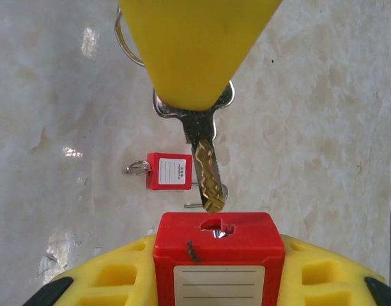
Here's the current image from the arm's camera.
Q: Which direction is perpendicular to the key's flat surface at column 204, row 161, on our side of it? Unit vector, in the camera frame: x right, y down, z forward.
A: (-0.02, 0.10, -0.99)
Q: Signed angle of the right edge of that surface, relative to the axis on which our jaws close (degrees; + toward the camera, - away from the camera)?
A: -1
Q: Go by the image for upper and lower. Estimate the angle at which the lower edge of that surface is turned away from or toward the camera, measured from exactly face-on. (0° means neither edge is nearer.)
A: away by 8°
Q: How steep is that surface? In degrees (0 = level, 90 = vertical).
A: 29°
